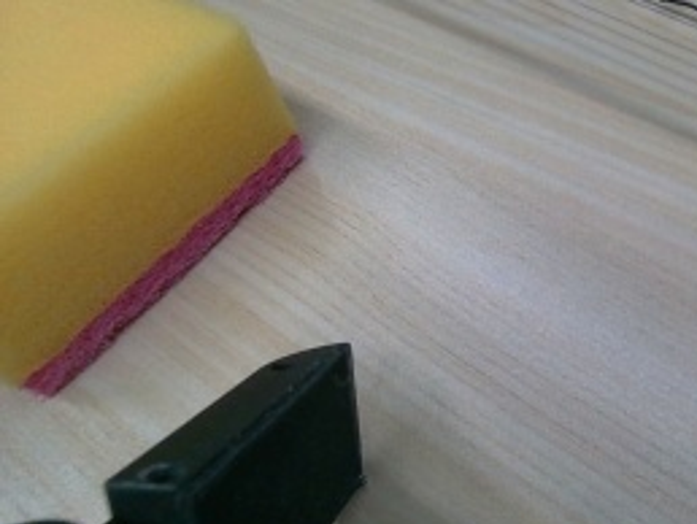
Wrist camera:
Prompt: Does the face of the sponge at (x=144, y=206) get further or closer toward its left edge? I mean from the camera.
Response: Closer.

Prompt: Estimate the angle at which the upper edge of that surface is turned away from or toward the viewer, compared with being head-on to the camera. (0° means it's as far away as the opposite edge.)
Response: 25 deg toward.

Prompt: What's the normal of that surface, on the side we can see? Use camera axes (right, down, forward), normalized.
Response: [0.70, 0.41, -0.59]

